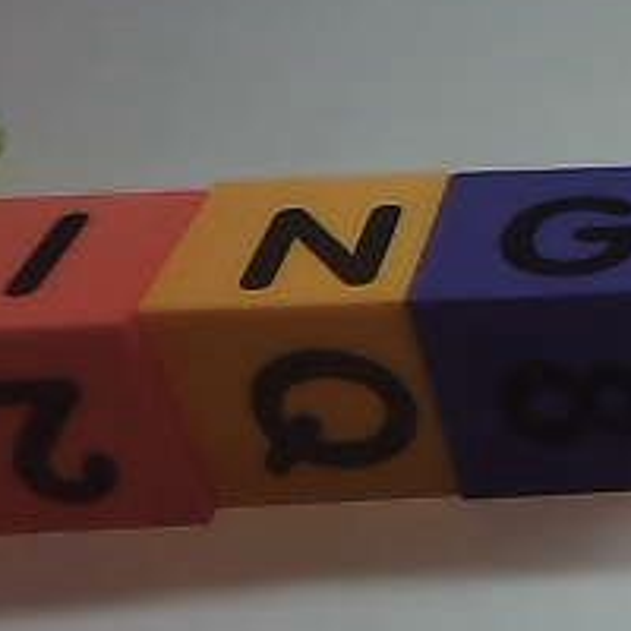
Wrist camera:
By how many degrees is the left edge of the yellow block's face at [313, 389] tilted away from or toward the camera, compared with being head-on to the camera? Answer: away by 16 deg
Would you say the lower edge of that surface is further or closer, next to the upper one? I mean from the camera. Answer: further
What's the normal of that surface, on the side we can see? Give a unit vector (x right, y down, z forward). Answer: x=-0.22, y=0.56, z=-0.80
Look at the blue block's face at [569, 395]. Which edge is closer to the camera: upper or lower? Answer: upper
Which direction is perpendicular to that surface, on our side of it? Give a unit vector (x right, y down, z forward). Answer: x=-0.24, y=0.55, z=-0.80
